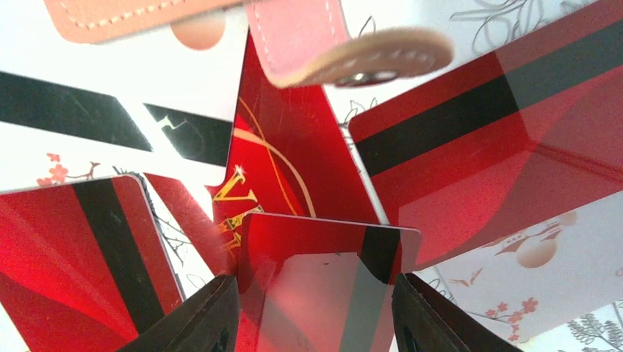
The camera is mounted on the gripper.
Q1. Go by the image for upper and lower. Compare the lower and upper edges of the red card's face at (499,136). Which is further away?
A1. lower

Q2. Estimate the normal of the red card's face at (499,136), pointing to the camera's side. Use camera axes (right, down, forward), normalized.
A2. (0.03, 0.34, -0.94)

